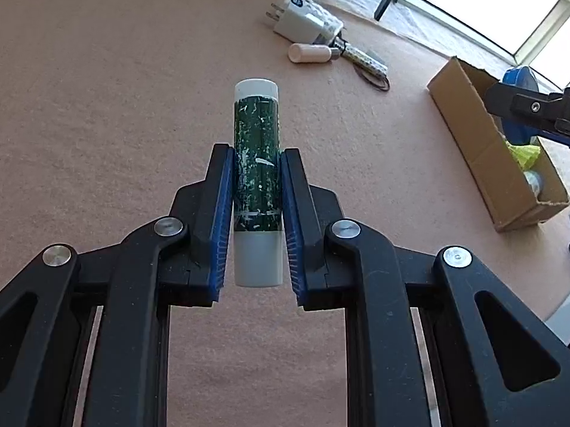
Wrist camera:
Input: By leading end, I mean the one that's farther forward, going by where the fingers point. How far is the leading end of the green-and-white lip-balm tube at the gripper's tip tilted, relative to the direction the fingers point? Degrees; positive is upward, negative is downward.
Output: 44
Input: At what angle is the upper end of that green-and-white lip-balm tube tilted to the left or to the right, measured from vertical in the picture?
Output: left by 2 deg
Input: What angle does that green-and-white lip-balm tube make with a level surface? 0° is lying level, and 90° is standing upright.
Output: 18 deg
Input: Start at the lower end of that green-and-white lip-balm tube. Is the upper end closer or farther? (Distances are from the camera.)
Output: farther
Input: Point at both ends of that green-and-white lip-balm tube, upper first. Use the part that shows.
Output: (254, 78) and (260, 287)
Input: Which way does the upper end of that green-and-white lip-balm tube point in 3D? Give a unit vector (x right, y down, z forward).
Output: x=-0.05, y=-0.99, z=0.12
